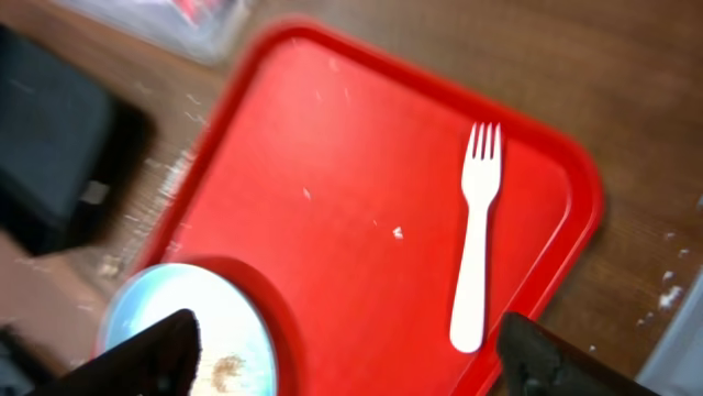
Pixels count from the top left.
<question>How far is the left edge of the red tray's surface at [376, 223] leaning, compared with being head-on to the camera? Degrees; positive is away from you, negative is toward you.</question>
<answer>13</answer>
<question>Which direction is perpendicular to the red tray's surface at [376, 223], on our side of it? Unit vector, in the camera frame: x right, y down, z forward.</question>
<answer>x=-0.30, y=-0.05, z=-0.95</answer>
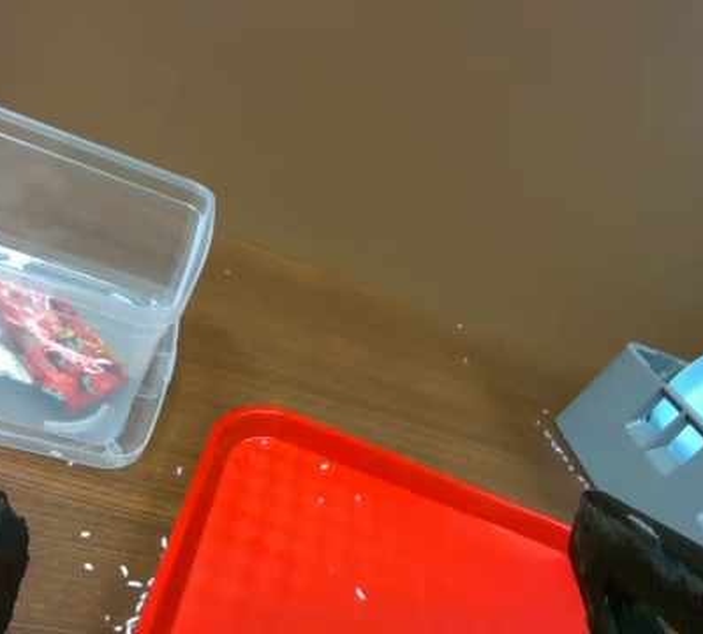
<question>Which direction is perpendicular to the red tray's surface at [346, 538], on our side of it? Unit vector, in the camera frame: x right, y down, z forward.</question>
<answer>x=0.43, y=-0.79, z=-0.44</answer>
